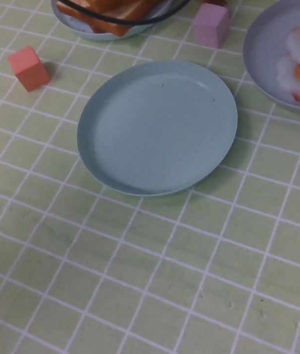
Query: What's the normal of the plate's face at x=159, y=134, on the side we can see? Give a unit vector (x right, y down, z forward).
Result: (-0.22, -0.48, -0.85)
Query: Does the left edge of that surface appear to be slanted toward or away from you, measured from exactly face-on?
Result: Away
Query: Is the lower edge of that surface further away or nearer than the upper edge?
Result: Nearer
